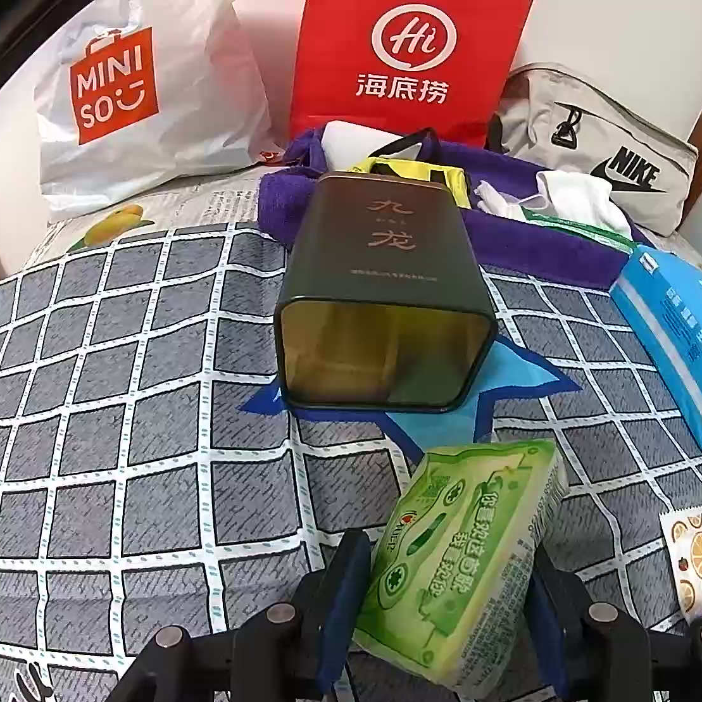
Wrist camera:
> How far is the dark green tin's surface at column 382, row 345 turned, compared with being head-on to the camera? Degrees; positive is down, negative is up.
47
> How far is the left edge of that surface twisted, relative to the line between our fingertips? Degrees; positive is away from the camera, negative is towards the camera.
-6
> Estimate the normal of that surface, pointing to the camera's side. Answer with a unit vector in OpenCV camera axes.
(-0.02, 0.74, -0.68)
